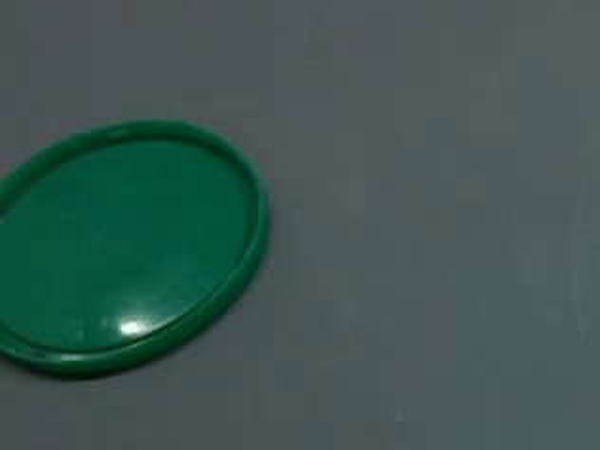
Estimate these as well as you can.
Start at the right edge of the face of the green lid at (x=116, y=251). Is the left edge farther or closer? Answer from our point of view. Farther.
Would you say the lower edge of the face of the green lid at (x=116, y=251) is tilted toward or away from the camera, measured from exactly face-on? Toward.
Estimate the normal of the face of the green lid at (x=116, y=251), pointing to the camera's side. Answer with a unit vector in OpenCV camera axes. [-0.27, -0.61, -0.75]
